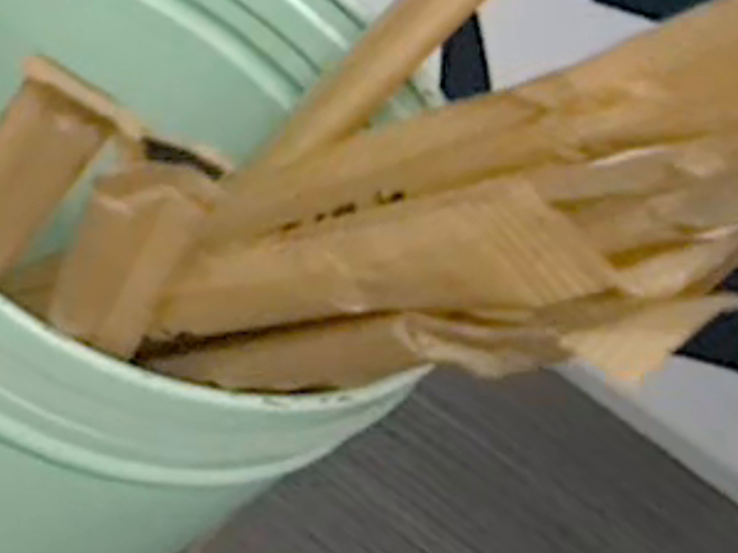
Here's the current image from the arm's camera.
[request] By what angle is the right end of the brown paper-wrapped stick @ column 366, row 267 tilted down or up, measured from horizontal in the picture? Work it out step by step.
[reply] Ends: right column 606, row 229; left column 155, row 300
Result: 9° up.
